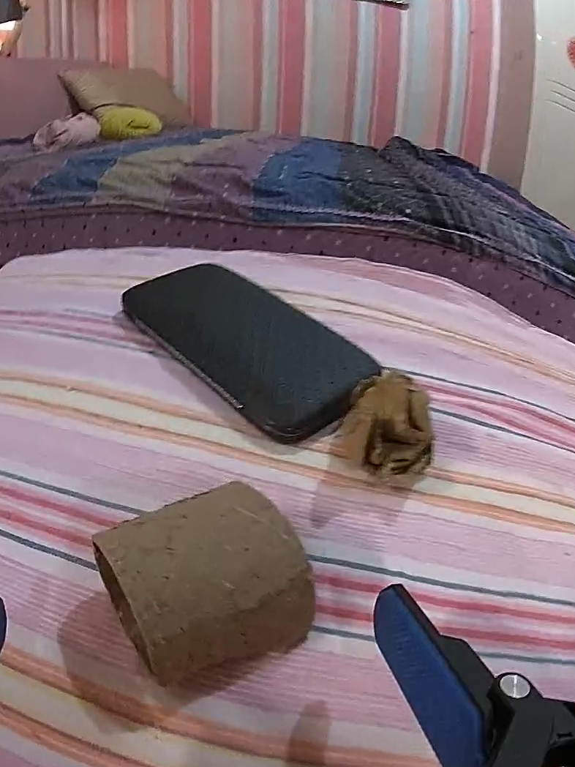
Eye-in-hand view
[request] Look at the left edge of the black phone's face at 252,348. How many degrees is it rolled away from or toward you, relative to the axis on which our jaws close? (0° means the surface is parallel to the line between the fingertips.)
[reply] Away from me by 5°.
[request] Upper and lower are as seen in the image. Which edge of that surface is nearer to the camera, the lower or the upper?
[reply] The lower edge.
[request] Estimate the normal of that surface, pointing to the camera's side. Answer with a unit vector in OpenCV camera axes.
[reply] [0.10, -0.73, -0.68]
